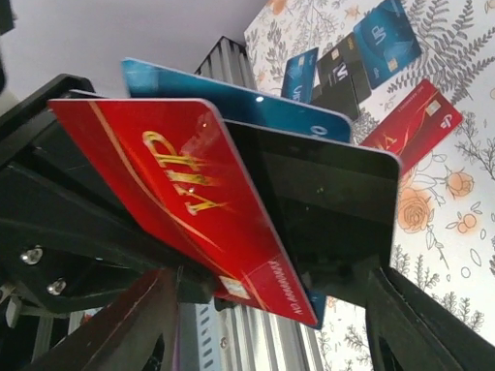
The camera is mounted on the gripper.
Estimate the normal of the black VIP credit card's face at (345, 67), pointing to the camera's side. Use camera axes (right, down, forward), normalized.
[-0.80, -0.25, -0.54]
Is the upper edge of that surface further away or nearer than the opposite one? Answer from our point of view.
Further away.
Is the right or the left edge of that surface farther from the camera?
Left.
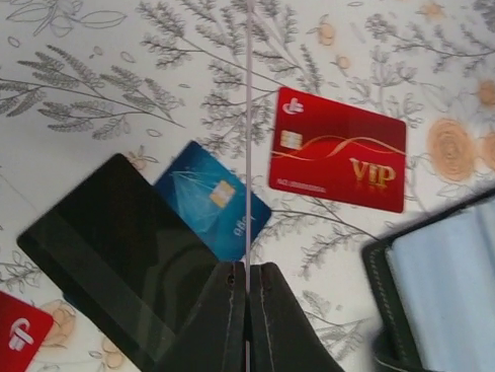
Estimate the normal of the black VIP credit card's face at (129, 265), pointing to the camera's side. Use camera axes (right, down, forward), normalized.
[0.40, -0.09, -0.91]
